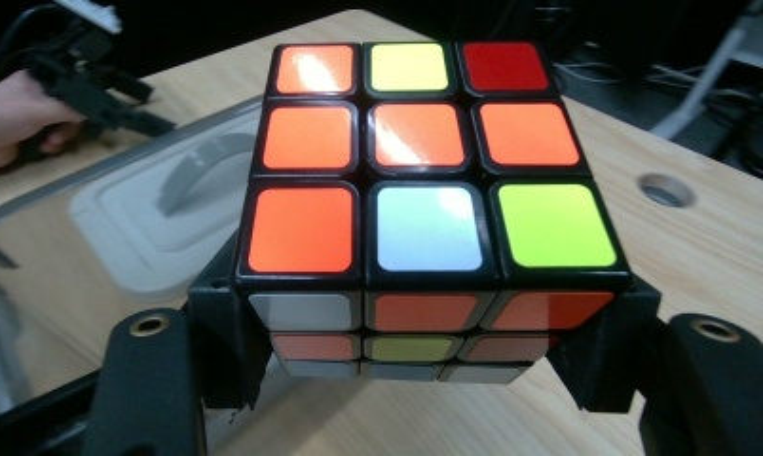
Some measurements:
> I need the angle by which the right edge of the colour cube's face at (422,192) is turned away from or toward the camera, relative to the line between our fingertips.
1 degree toward the camera.
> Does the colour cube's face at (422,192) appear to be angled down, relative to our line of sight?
No.
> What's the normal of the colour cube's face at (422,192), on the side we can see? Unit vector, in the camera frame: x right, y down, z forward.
[0.03, -0.50, -0.87]
